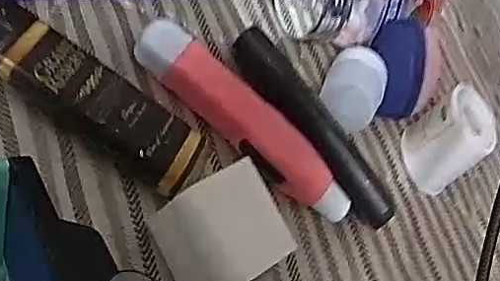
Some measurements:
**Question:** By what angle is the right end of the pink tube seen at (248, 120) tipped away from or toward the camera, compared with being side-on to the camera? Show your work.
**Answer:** Ends: right (347, 215); left (143, 30)
Axis, left to right (right, down, forward): [0.75, 0.65, 0.13]
Result: away by 6 degrees

